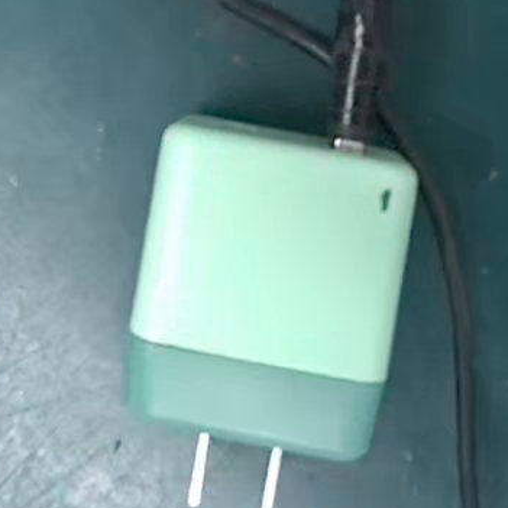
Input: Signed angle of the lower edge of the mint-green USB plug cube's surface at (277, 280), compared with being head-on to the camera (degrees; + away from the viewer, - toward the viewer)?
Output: 8
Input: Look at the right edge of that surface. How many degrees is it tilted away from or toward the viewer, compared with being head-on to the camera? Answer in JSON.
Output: {"direction": "away", "degrees": 1}
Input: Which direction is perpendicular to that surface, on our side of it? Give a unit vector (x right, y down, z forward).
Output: [-0.01, 0.11, -0.99]
